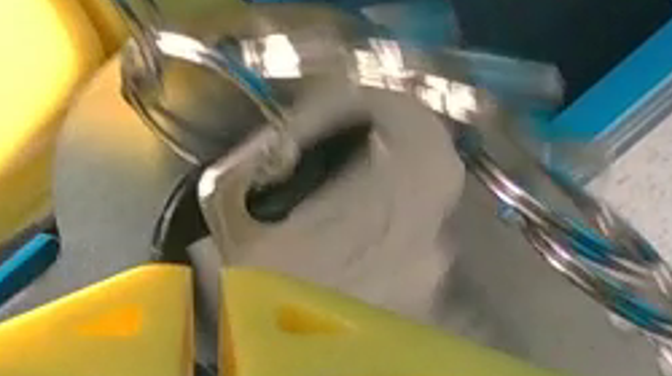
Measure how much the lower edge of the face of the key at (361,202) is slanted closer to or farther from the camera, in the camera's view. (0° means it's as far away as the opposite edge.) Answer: farther by 27°
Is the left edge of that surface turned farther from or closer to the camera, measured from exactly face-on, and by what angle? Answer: closer by 4°
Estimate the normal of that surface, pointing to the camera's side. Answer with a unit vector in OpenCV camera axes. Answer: [0.04, 0.44, -0.90]
